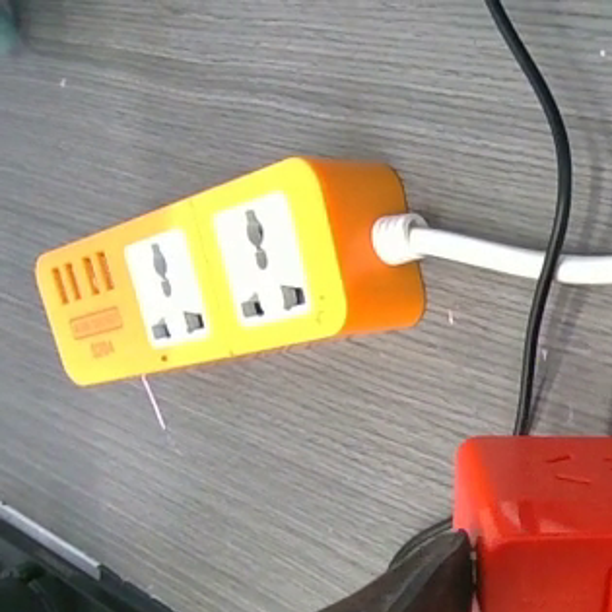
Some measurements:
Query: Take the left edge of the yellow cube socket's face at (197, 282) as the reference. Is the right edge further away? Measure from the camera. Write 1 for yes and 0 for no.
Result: 0
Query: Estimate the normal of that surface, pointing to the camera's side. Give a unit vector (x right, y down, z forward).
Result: (-0.77, 0.11, -0.63)
